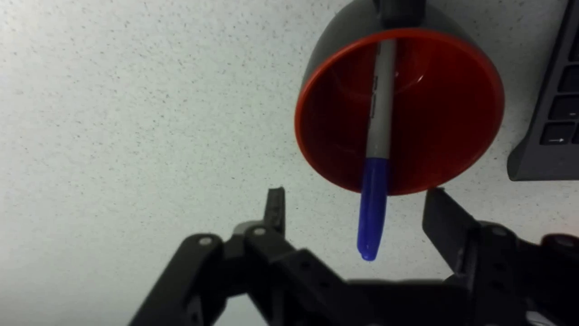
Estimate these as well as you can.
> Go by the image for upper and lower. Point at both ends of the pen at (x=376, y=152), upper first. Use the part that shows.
(x=385, y=39) and (x=368, y=260)
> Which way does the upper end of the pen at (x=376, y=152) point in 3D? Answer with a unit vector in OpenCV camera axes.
x=0.13, y=-0.97, z=0.19
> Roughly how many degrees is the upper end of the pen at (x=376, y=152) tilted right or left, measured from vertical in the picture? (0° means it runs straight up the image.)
4° right
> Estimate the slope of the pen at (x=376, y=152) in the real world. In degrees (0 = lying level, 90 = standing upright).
54°
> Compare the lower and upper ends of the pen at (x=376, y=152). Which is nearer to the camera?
the lower end
